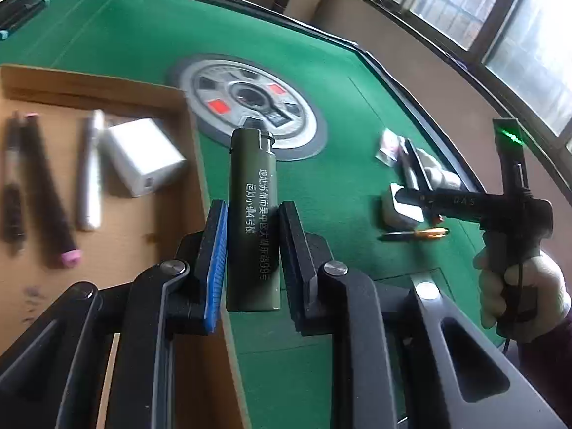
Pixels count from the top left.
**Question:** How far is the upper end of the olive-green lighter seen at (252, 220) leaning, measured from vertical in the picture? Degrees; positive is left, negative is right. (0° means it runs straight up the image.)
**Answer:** 1

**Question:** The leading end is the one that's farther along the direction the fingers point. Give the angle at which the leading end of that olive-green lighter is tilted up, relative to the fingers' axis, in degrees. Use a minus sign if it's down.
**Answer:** 39

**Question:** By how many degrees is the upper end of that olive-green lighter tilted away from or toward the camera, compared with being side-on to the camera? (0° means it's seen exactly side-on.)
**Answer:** Away by 21°

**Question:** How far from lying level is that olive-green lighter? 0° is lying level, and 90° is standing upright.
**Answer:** 16°

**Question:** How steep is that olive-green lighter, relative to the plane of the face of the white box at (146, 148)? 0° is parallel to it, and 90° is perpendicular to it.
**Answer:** 14°

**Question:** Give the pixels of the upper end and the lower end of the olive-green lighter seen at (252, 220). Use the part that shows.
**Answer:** (250, 128) and (253, 311)

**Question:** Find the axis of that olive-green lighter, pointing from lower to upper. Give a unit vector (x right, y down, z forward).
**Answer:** x=-0.07, y=-0.94, z=0.33

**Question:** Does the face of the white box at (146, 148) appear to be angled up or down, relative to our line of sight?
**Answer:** Up

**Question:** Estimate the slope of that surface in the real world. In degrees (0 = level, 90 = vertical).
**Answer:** 2°

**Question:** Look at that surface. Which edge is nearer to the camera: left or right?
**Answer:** Left

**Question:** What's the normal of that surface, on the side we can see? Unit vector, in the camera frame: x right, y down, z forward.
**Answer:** x=0.43, y=-0.54, z=-0.72

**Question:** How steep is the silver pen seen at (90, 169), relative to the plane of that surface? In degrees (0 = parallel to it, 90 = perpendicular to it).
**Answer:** 0°

